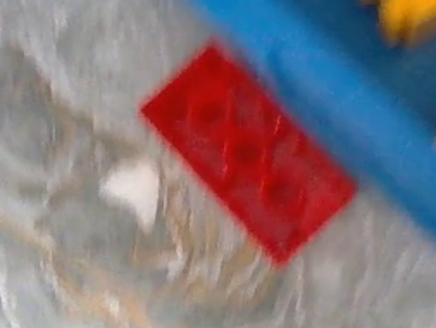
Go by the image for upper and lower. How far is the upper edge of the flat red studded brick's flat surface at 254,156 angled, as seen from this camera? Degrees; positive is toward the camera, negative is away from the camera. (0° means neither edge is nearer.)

-8

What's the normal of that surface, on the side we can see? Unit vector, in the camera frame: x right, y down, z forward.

(-0.16, -0.12, -0.98)

